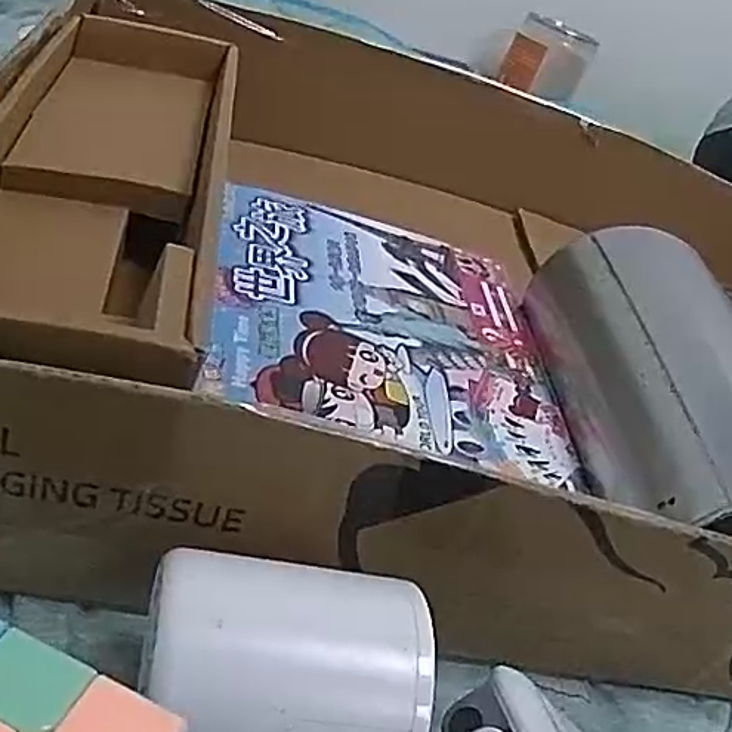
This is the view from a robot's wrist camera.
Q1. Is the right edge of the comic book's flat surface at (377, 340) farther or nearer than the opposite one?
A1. Farther.

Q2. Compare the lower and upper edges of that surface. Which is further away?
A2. The upper edge.

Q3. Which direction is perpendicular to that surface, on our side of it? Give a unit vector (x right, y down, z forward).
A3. (0.36, -0.78, -0.51)

